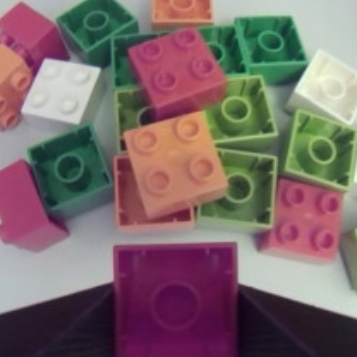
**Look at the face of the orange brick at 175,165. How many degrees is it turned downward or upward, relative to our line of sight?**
up by 21 deg

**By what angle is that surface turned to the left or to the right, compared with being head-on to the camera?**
left by 1 deg

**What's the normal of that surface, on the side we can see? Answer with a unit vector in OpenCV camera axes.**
(-0.01, -0.32, -0.95)

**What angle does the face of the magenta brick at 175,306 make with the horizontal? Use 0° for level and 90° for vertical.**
10 deg

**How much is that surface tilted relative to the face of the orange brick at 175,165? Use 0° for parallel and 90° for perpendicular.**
11 deg

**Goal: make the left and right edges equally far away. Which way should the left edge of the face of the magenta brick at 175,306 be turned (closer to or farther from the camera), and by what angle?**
turn it closer to the camera by 1 deg

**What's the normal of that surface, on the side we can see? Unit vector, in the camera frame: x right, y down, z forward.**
(-0.01, -0.13, -0.99)

